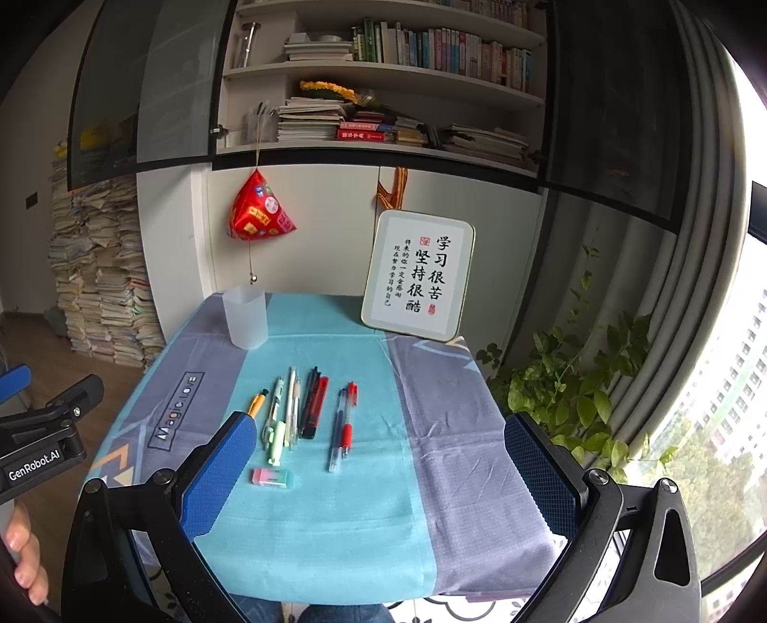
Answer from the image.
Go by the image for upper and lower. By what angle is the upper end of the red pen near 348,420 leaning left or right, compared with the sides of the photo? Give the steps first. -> Ends: upper 353,382; lower 344,457
Result: 7° right.
